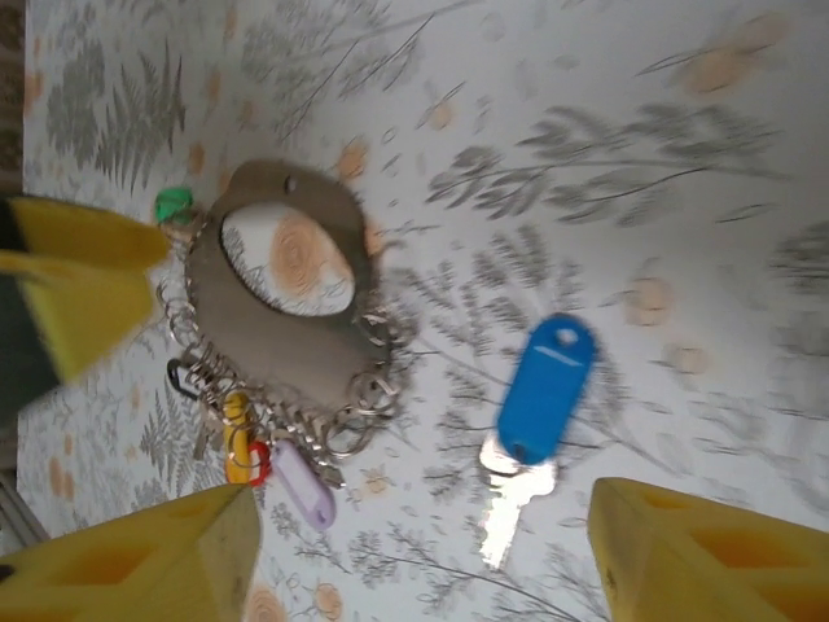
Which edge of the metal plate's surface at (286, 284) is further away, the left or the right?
left
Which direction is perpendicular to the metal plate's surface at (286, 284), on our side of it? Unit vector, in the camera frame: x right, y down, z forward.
[-0.64, 0.01, -0.77]
